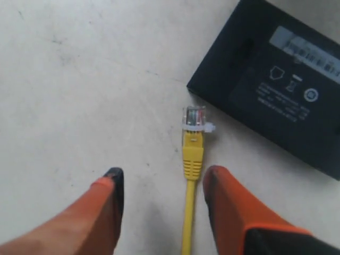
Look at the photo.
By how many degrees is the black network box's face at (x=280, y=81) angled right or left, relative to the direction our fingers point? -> Left by 7 degrees.
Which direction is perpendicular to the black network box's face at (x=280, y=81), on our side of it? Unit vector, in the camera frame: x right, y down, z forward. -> x=-0.09, y=0.10, z=-0.99
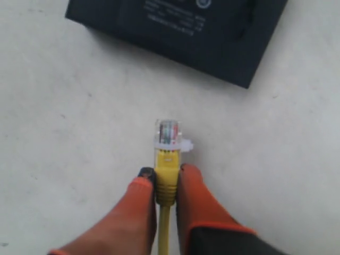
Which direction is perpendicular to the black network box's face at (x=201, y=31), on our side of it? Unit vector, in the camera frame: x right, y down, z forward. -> x=0.02, y=0.29, z=-0.96
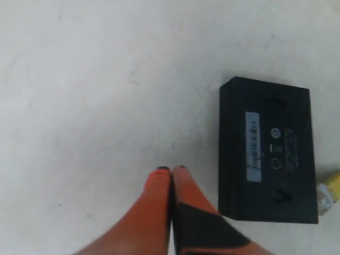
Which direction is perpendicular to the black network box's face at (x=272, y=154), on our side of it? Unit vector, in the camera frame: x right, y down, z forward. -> x=0.24, y=-0.18, z=-0.95
